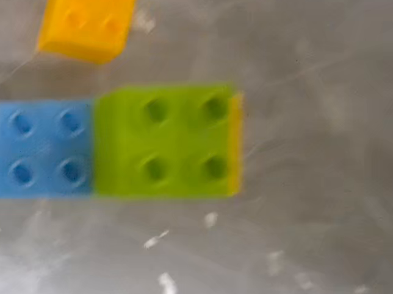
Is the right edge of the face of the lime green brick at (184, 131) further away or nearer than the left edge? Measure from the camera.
further away
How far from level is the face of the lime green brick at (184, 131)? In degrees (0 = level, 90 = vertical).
6 degrees
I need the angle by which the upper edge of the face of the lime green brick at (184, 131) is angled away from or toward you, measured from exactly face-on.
away from me by 8 degrees
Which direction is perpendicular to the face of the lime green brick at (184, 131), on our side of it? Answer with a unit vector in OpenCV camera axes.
(0.64, -0.08, -0.77)
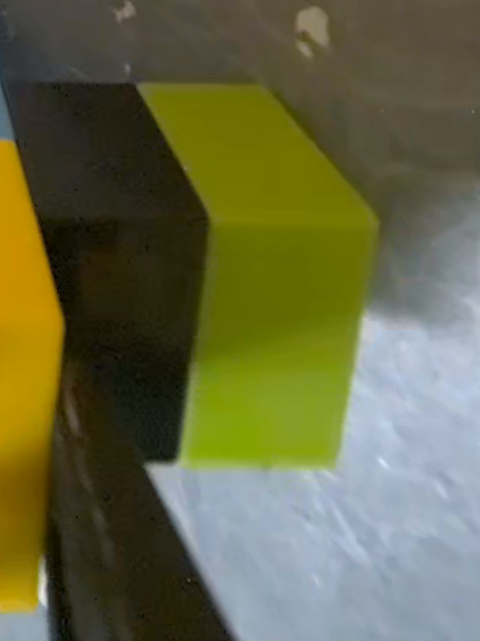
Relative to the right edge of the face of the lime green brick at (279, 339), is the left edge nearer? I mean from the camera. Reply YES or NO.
YES
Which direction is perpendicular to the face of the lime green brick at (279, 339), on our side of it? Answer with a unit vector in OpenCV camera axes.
(0.36, 0.52, -0.77)
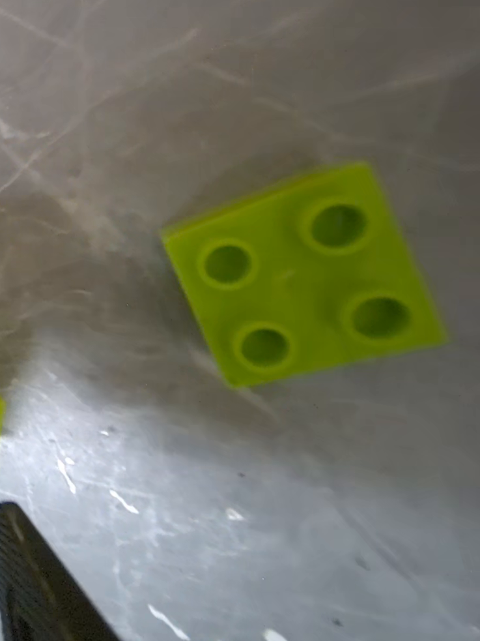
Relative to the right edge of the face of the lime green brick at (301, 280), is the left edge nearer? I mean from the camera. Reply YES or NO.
YES
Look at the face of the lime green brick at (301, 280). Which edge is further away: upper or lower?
the lower edge
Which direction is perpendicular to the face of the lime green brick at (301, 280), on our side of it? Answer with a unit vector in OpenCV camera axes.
(0.22, 0.23, -0.95)
